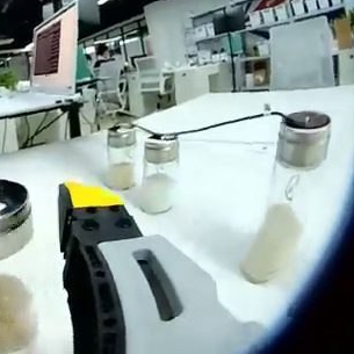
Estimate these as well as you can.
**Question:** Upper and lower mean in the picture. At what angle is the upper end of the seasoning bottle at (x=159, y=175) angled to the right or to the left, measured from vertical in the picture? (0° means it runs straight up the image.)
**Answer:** 6 deg right

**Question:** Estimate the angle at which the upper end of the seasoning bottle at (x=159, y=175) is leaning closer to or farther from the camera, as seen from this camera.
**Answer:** 25 deg closer

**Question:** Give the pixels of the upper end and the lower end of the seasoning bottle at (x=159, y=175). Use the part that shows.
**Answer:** (x=162, y=135) and (x=154, y=214)

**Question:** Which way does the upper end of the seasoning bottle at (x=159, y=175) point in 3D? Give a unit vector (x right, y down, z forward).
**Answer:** [0.06, -0.91, -0.42]

